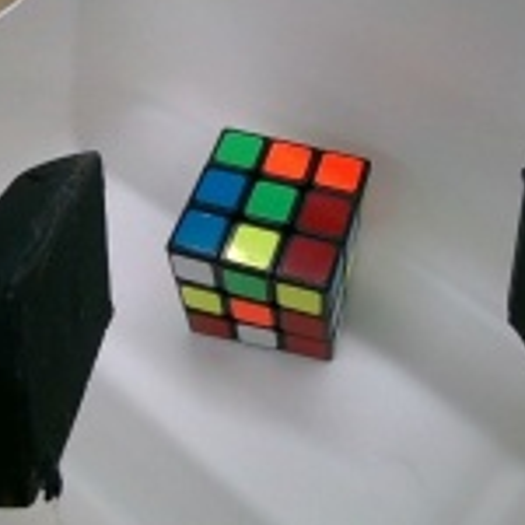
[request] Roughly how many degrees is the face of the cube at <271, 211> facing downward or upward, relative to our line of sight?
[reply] 33° upward
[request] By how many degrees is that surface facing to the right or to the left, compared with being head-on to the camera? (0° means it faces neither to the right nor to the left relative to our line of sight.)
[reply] 1° to the left
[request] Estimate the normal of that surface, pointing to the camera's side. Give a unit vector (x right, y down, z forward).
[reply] (-0.02, -0.49, -0.87)
